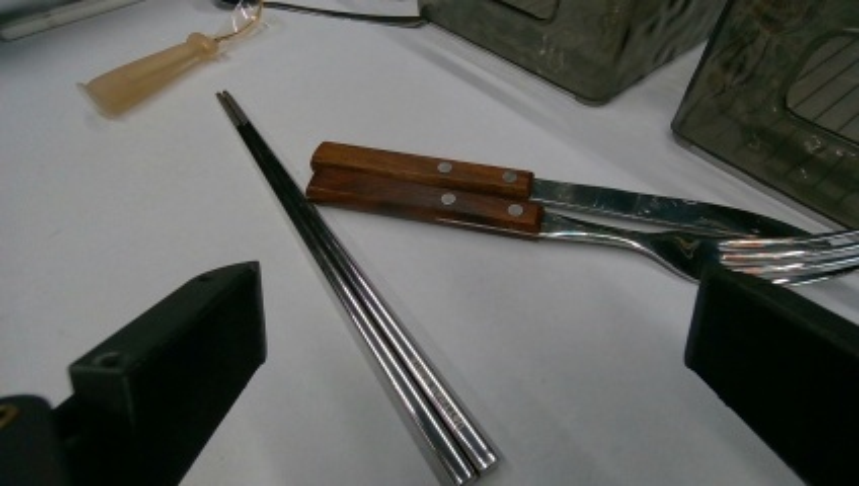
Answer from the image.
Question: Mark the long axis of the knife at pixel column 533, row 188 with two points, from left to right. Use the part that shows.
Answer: column 312, row 151 and column 806, row 235

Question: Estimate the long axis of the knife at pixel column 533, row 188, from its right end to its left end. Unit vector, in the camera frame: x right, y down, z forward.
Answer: (-0.97, -0.19, 0.16)

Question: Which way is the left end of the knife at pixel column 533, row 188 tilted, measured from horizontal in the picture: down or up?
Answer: up

